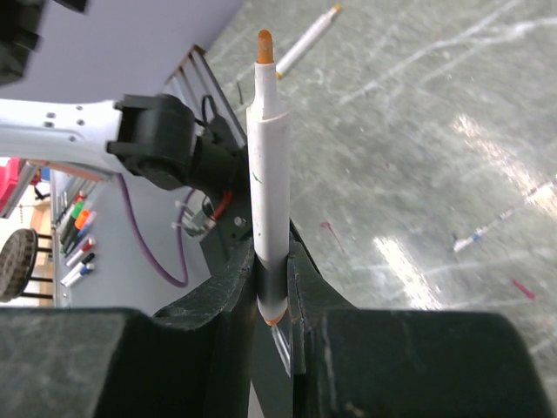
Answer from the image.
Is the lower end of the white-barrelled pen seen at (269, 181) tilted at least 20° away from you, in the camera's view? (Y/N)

Y

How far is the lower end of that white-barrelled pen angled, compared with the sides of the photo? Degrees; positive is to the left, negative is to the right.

-1

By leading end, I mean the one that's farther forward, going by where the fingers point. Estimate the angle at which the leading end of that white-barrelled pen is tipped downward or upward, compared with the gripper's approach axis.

Up by 74°.

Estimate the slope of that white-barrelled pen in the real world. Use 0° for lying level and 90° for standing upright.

39°.

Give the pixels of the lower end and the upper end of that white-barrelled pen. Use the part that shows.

(273, 324) and (266, 30)

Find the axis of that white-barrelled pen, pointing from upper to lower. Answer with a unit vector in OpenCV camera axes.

(0.01, 0.83, 0.56)

